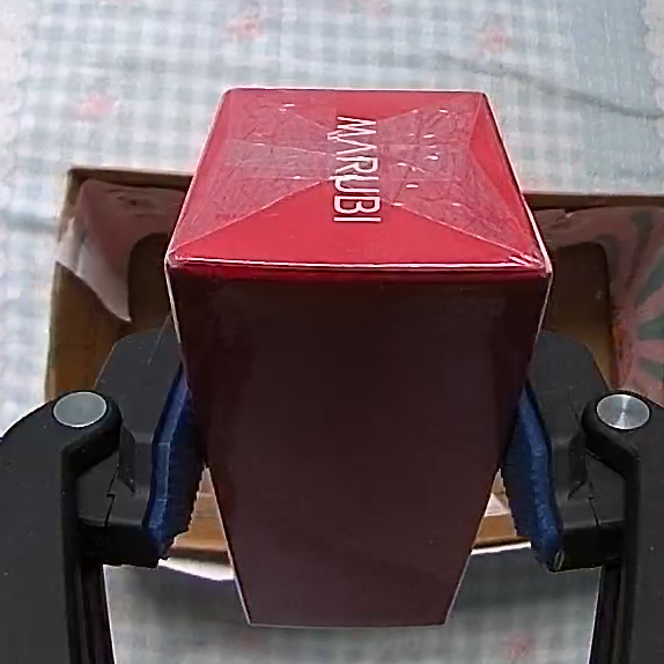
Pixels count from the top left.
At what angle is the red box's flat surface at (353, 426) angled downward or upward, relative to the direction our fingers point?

Down by 10°.

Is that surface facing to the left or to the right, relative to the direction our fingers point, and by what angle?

0°.

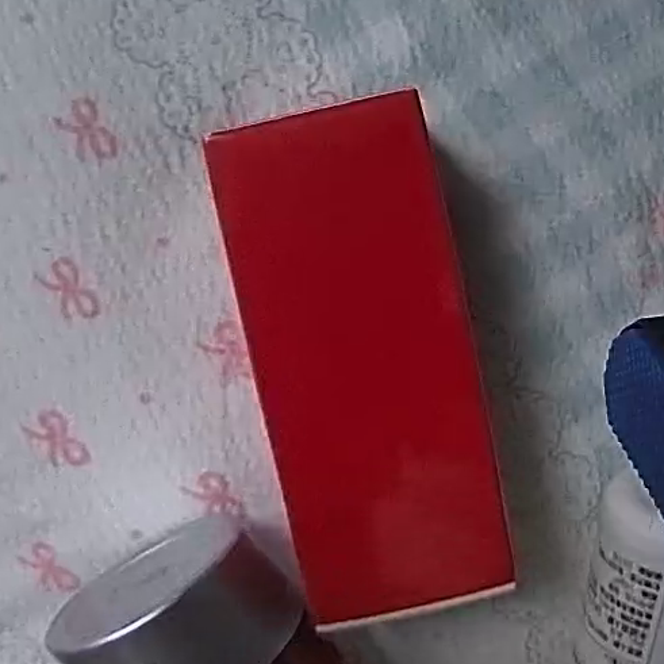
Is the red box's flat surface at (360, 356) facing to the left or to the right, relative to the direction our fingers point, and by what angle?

Left by 4°.

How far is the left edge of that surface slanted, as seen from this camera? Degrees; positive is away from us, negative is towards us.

-4

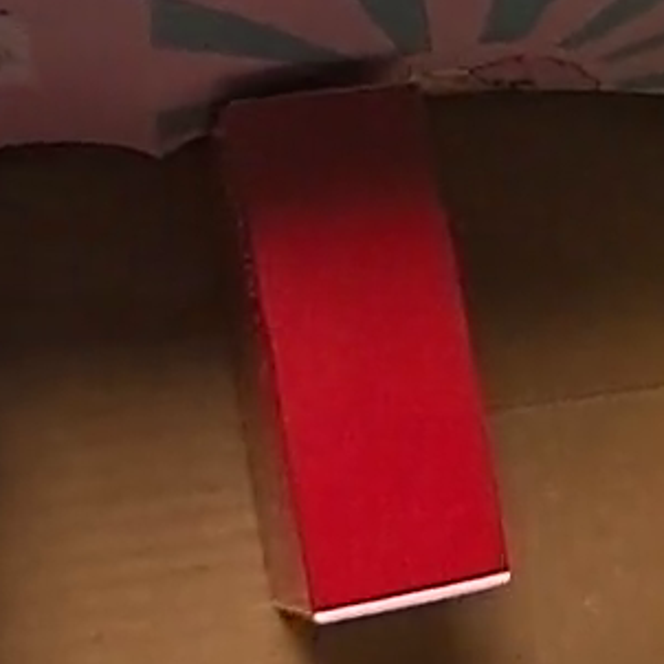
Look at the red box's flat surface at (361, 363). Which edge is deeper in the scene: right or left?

Right.

